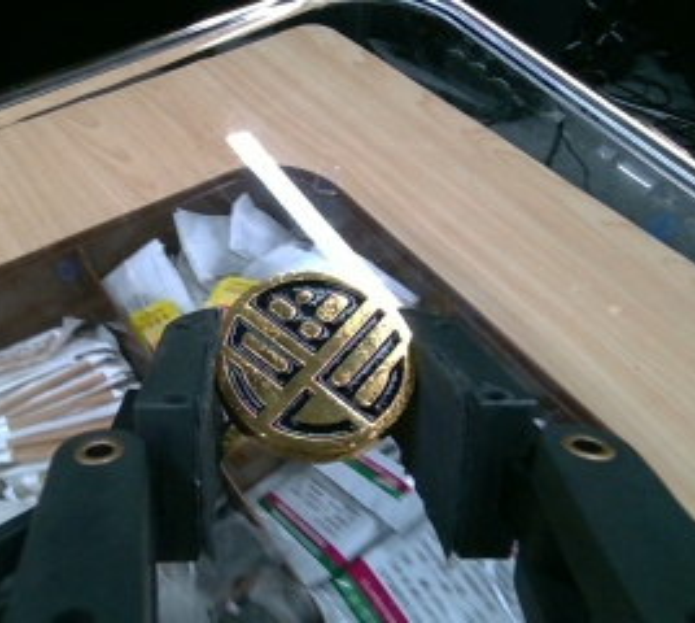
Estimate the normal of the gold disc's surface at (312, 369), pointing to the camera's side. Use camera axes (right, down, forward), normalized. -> x=0.09, y=-0.53, z=-0.84
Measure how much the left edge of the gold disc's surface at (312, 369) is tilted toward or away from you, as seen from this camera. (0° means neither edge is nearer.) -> toward me by 3°
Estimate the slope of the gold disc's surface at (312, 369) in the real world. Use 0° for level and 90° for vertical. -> 7°
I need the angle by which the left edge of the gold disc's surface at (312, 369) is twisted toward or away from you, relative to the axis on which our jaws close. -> away from me by 3°
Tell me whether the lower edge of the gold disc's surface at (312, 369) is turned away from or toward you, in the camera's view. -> toward me
